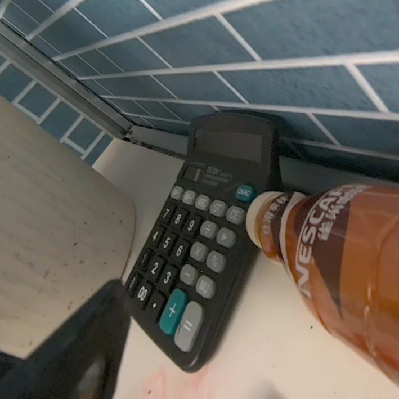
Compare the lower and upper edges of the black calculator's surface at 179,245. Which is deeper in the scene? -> Upper
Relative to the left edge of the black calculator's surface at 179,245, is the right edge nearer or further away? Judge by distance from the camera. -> Nearer
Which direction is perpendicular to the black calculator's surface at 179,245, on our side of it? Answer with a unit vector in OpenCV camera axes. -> x=-0.76, y=-0.39, z=-0.51
